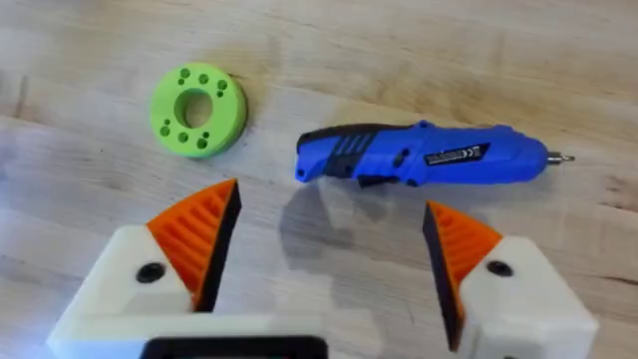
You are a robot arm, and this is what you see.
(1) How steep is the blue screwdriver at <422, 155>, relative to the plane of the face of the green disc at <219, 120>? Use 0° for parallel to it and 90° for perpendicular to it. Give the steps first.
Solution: Ends: right <574, 160>; left <296, 150>
Axis, left to right (right, down, forward): (0.99, 0.05, -0.15)
Other normal: (-0.12, -0.05, -0.99)
Result: 1 degree
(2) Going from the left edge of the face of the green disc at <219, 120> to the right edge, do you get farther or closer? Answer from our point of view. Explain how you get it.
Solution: Normal (right, down, forward): (-0.12, -0.05, -0.99)
Result: closer
